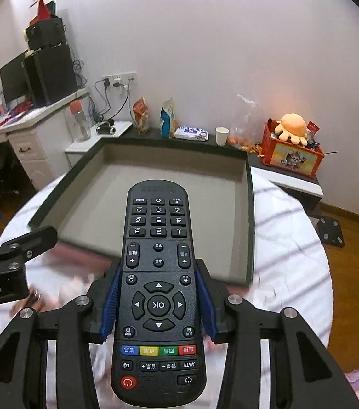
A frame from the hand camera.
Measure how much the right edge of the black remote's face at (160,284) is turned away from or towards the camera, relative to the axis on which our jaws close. away by 1 deg
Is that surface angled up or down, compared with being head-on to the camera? up
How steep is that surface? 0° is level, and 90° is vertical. 6 deg
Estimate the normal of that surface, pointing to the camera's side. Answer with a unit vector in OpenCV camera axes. (0.11, -0.71, -0.70)
